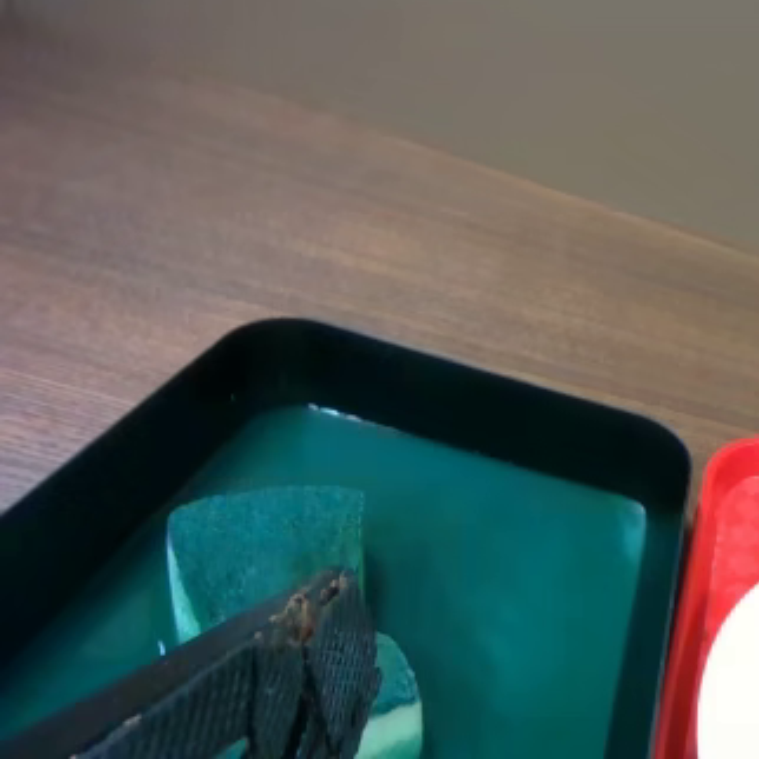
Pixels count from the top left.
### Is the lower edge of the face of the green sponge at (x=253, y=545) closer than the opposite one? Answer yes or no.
Yes

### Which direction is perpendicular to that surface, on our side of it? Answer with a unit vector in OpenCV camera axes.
x=0.15, y=-0.63, z=-0.76

